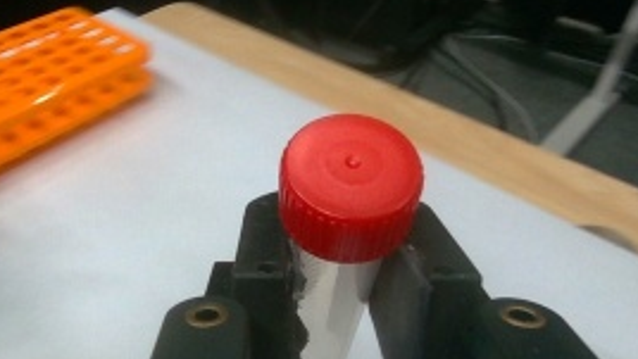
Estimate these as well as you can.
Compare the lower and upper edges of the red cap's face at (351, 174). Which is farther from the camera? Upper
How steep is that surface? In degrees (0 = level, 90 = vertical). 13°
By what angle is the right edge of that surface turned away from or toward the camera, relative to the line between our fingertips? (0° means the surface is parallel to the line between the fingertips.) 0°
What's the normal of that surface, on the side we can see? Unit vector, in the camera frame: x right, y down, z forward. [0.06, -0.58, -0.81]
